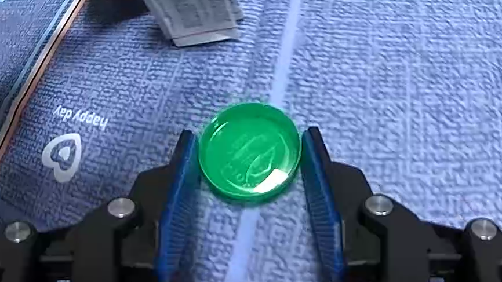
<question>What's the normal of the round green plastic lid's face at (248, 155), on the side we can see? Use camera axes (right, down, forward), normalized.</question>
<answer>[-0.18, -0.31, -0.93]</answer>
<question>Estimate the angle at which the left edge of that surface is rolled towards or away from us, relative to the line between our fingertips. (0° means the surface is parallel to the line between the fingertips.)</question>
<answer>10° away.</answer>
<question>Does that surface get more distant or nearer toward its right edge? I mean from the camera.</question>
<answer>Nearer.</answer>
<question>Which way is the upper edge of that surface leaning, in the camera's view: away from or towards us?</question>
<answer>Away.</answer>
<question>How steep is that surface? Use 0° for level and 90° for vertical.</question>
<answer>6°.</answer>
